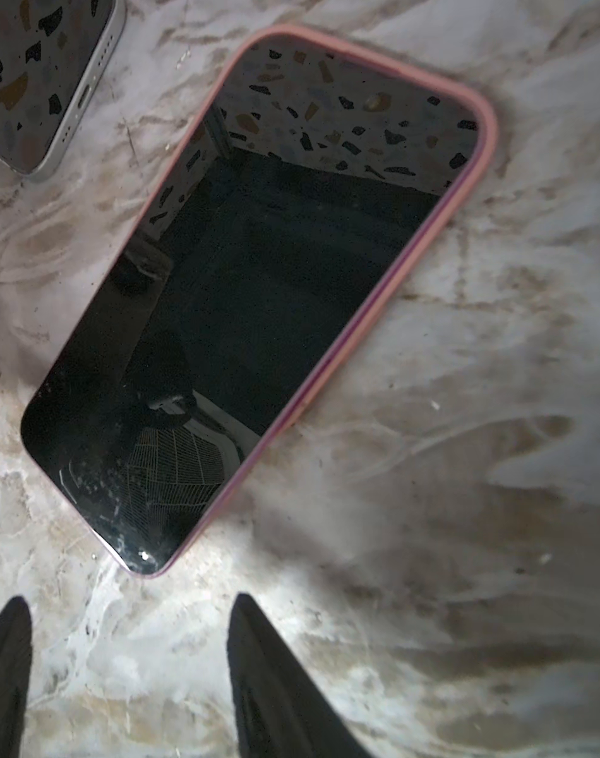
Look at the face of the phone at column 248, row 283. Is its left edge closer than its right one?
No.
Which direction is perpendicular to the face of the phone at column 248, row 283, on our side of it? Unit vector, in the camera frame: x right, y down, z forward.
(-0.09, -0.07, -0.99)
